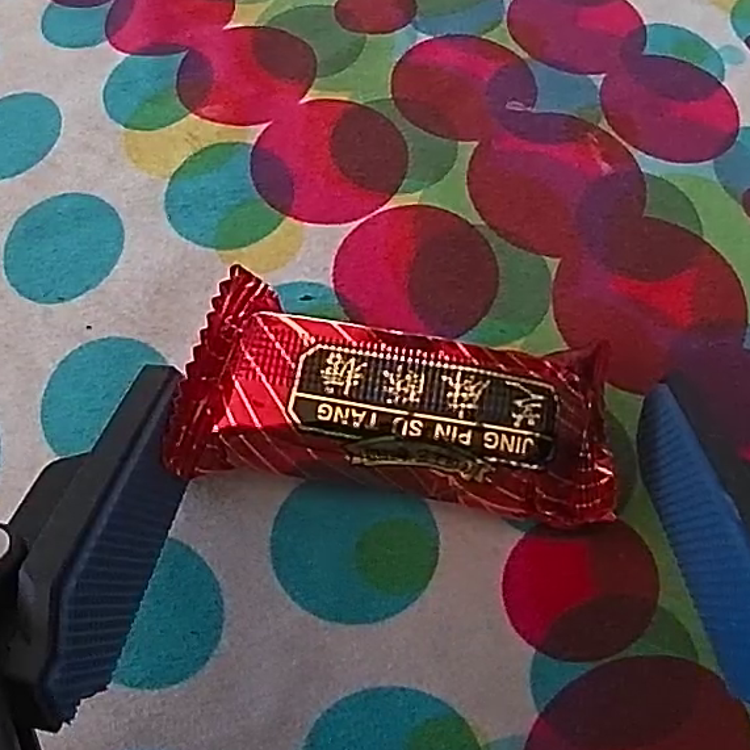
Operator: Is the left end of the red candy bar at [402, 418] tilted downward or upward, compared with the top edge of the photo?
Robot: Up
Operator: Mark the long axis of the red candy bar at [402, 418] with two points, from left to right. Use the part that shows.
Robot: [180, 365] and [626, 459]
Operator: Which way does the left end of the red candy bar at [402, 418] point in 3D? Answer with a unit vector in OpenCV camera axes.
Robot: [-0.98, -0.21, 0.02]
